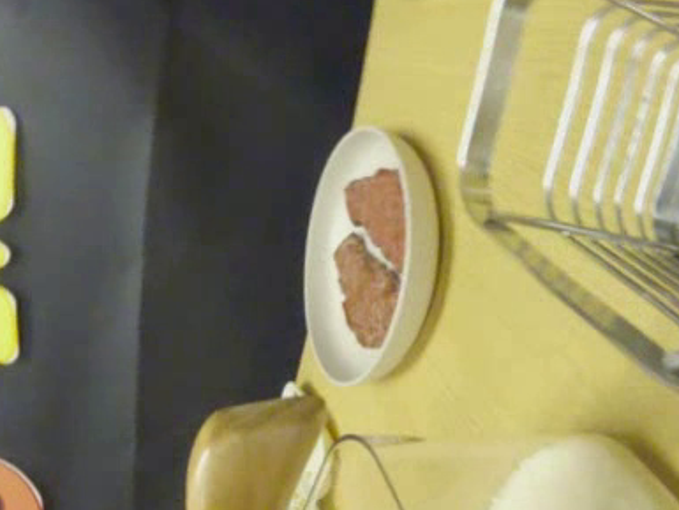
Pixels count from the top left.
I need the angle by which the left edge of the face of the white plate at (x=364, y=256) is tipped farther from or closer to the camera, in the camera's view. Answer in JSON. {"direction": "farther", "degrees": 64}
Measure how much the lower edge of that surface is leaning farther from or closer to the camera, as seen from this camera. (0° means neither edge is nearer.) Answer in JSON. {"direction": "closer", "degrees": 6}
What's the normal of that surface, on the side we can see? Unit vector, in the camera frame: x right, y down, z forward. (-0.92, -0.05, -0.40)
